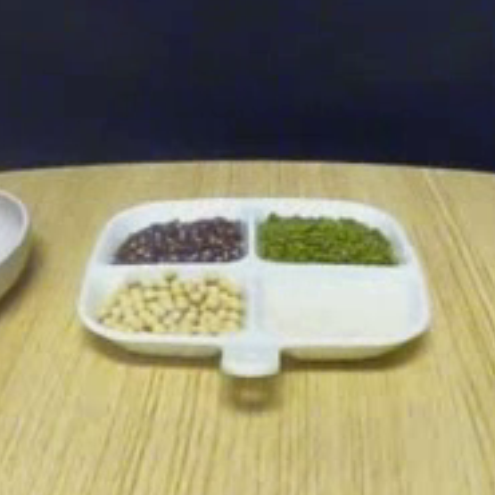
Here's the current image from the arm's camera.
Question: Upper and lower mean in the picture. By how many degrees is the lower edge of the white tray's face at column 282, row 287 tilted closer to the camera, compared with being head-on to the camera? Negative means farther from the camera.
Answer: 61

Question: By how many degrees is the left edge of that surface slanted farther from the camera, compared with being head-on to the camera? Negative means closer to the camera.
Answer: 6

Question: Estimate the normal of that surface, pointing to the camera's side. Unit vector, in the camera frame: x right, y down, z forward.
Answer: [-0.08, -0.89, -0.44]

